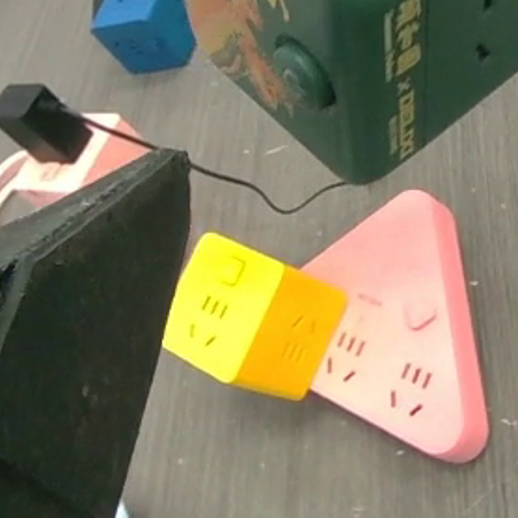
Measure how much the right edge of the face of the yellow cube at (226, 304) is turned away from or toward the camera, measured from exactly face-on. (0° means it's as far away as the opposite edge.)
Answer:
39° toward
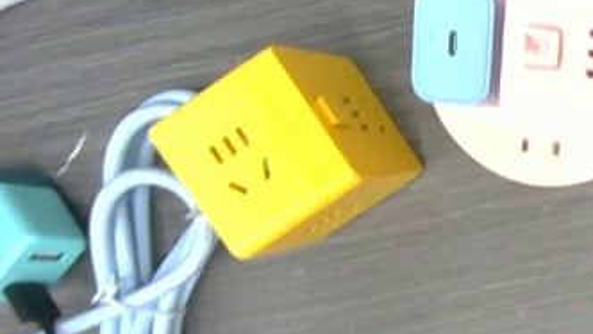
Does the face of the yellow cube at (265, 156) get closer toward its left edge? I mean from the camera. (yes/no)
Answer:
No
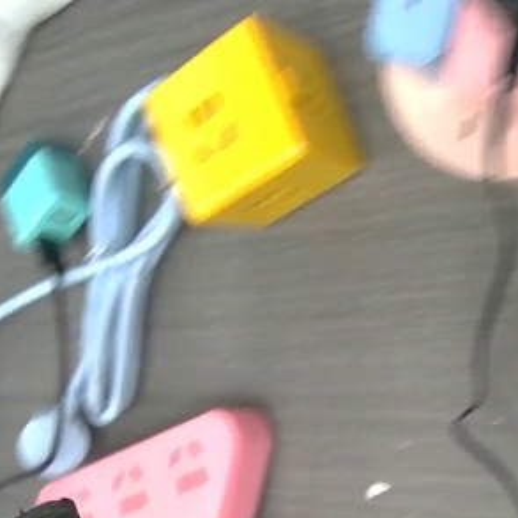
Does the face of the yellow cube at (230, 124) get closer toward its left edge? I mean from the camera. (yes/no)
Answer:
No
